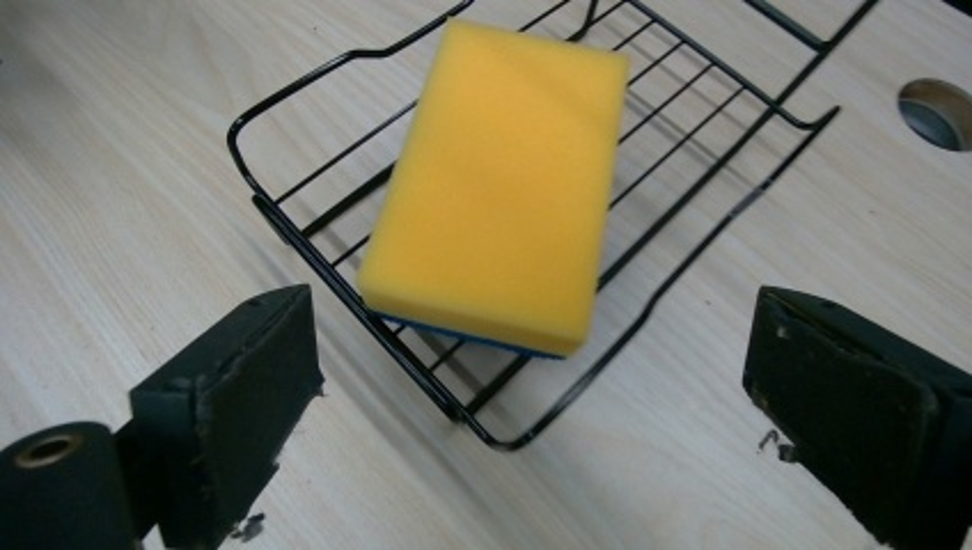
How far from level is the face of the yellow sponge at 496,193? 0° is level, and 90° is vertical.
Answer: 1 degree
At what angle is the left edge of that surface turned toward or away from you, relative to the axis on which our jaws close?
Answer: 3 degrees toward
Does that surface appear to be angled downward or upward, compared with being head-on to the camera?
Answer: up
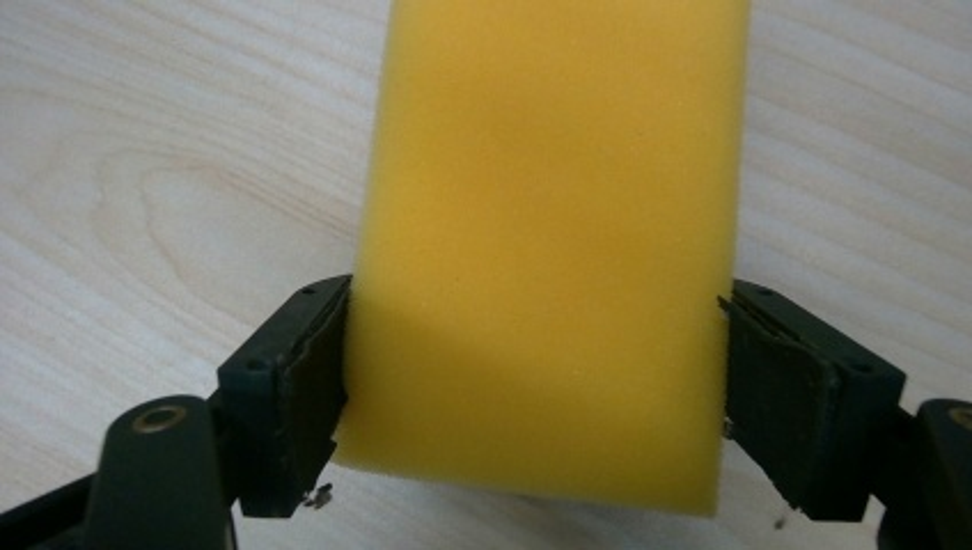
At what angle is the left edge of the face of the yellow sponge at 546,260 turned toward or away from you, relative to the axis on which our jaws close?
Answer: 3 degrees away
